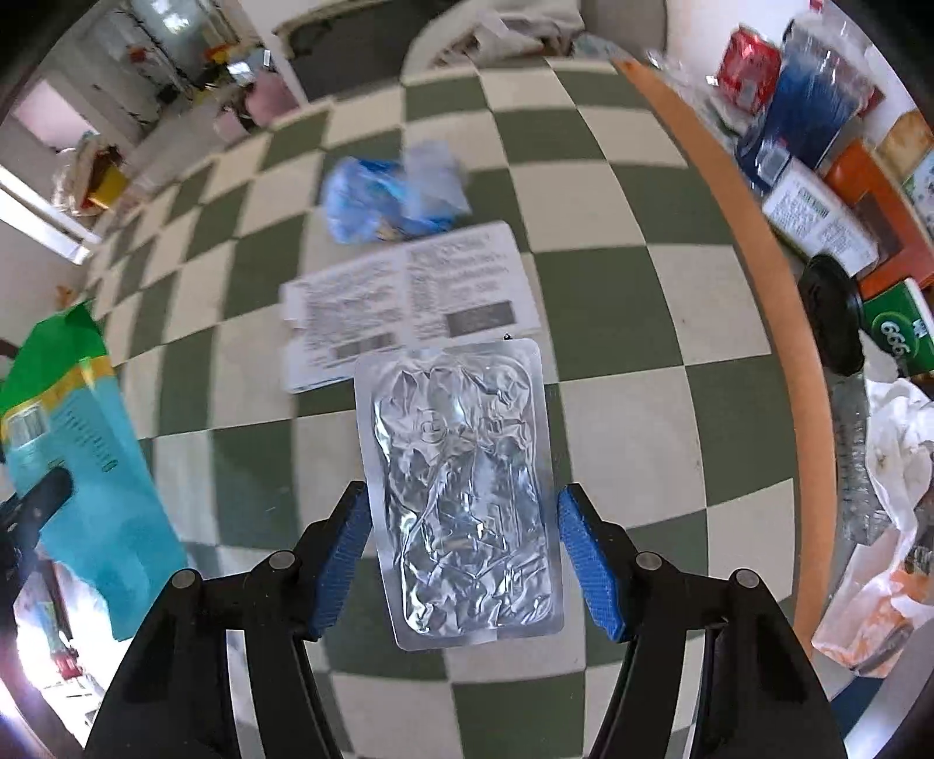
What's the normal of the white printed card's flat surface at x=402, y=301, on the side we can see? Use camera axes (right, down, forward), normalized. (-0.13, -0.24, -0.96)
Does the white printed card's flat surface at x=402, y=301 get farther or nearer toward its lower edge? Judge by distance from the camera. nearer
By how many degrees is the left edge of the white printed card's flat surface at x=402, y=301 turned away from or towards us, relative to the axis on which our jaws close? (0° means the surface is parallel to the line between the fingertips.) away by 8 degrees
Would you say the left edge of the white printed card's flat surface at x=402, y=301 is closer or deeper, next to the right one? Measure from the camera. deeper
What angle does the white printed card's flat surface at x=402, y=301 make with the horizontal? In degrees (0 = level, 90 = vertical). 1 degree
